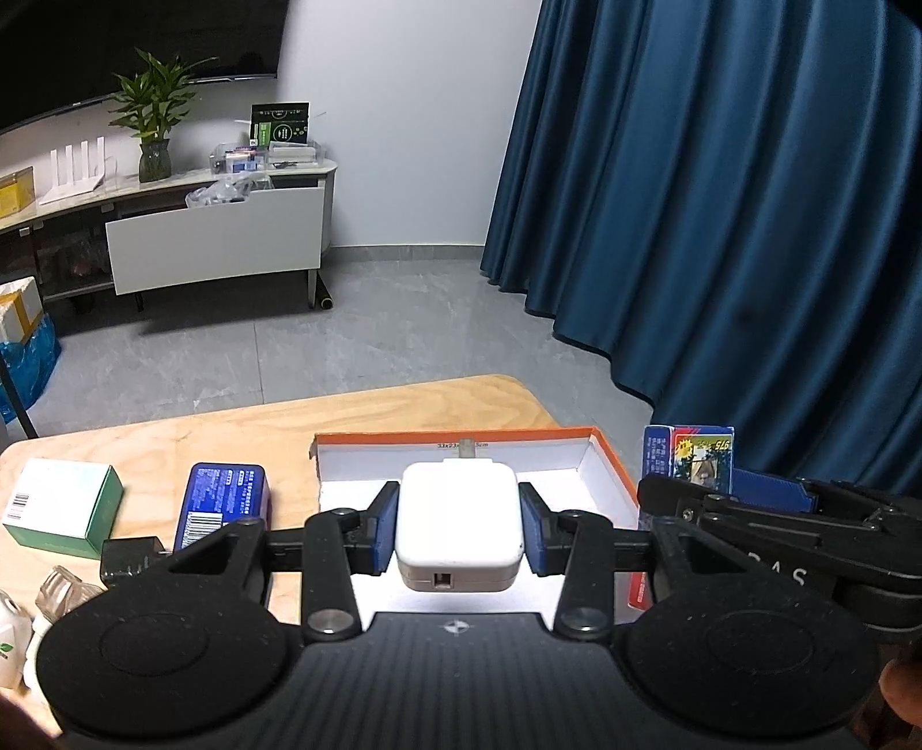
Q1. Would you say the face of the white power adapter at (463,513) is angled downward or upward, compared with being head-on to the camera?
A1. Up

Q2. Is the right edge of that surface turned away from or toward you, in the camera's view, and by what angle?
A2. 0 deg

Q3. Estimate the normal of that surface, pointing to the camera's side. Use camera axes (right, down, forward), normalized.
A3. (0.00, -0.77, -0.64)

